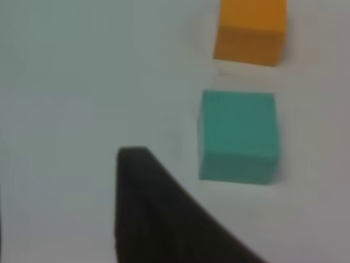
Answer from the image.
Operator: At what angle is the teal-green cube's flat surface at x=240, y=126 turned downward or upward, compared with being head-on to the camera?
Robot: 28° up
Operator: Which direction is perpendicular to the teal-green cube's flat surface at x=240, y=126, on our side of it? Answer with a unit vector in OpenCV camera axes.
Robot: [0.07, -0.46, -0.89]
